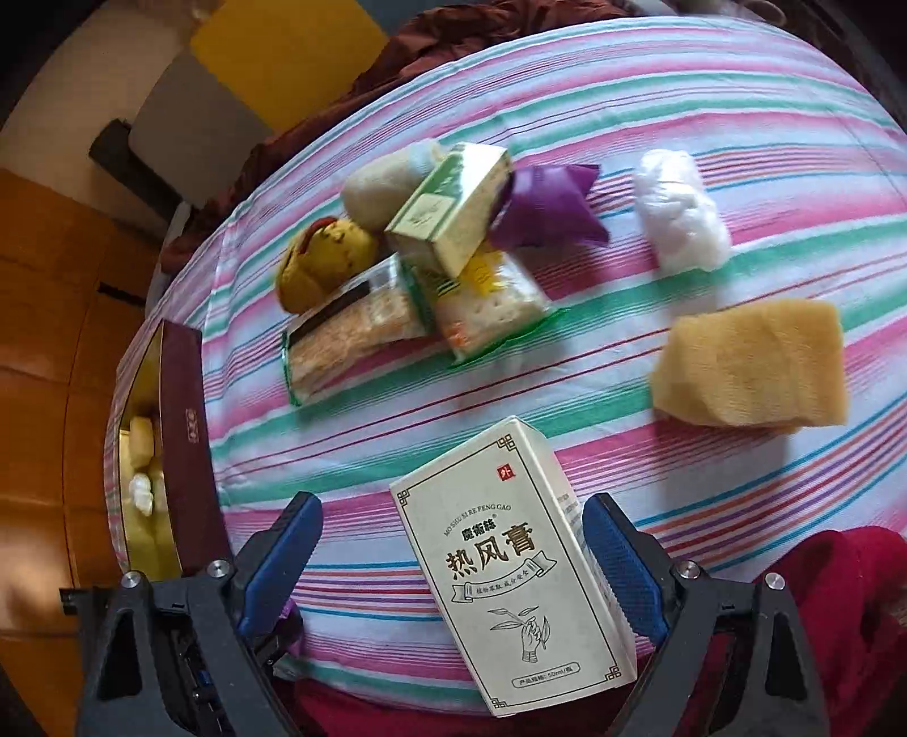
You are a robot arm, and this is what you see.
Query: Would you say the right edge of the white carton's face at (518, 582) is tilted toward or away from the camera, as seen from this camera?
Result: toward the camera
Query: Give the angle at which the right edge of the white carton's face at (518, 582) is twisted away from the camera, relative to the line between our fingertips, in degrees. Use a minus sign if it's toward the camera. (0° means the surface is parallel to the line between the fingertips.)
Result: -25
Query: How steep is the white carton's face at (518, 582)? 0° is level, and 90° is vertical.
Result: 2°
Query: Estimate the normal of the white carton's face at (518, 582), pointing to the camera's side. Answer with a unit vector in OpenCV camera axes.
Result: (-0.42, -0.29, -0.86)
